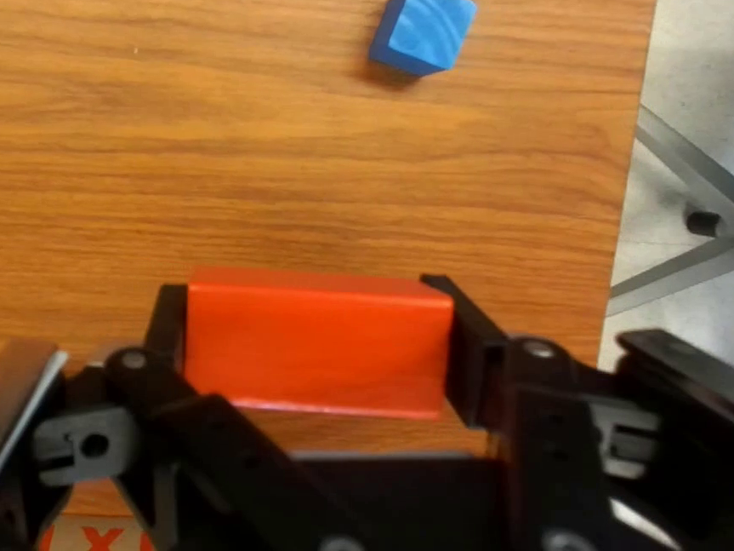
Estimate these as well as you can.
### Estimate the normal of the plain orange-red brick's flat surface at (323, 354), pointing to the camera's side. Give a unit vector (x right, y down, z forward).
x=0.18, y=0.25, z=-0.95

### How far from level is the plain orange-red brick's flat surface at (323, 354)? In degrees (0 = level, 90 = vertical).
6 degrees

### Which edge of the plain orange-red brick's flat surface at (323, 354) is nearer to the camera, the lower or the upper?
upper

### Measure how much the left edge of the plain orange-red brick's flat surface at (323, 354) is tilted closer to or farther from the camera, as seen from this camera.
closer by 7 degrees

